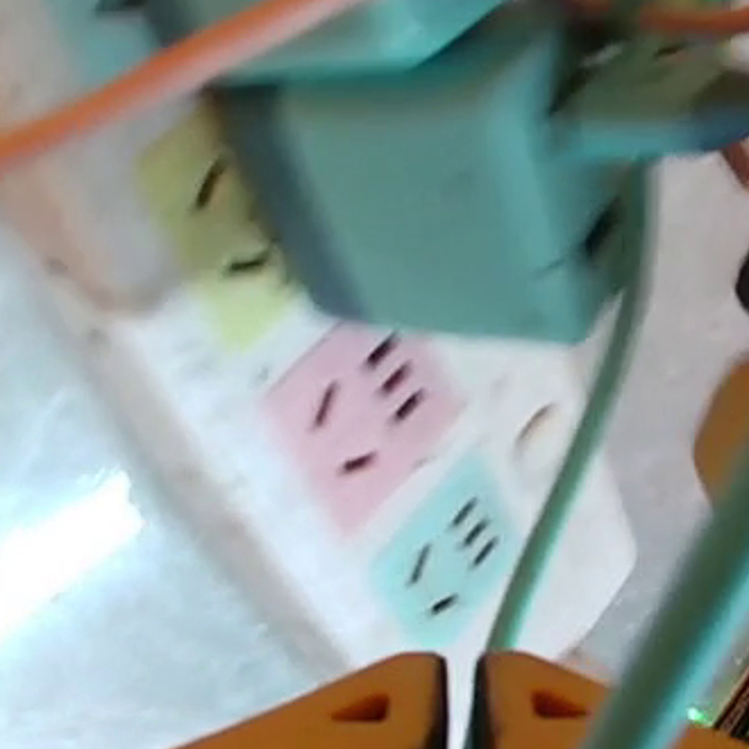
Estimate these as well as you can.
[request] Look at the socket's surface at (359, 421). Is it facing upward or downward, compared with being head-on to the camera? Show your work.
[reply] Normal (right, down, forward): [0.68, 0.20, -0.70]
Result: Downward
